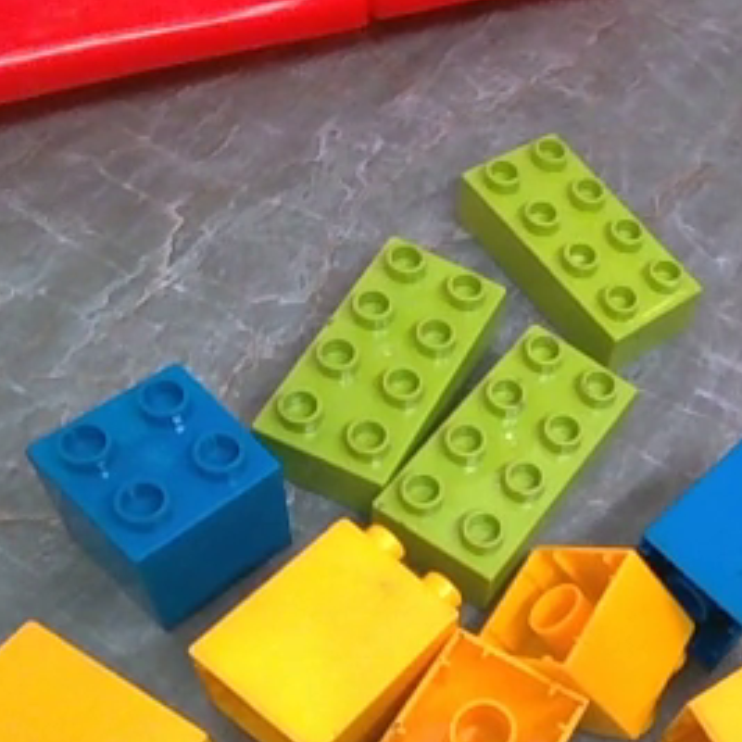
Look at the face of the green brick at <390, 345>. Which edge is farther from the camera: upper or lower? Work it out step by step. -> Normal (right, down, forward): (0.02, -0.53, -0.85)
Result: upper
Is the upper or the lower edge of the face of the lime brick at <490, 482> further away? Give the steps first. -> Normal (right, down, forward): (0.00, -0.53, -0.85)
Result: upper
